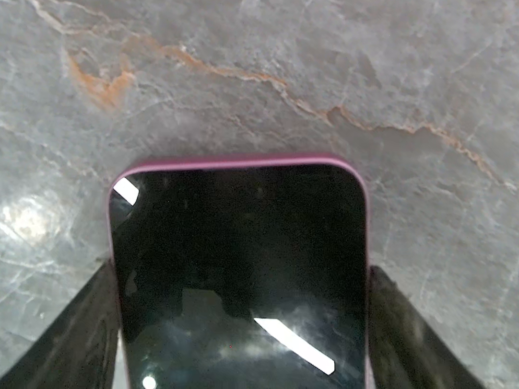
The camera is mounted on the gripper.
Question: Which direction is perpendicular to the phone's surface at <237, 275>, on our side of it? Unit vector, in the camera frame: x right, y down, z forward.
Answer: [0.06, 0.34, -0.94]

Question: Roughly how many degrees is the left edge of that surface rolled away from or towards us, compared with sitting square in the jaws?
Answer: 0 deg

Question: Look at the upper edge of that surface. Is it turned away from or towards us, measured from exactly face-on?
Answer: towards

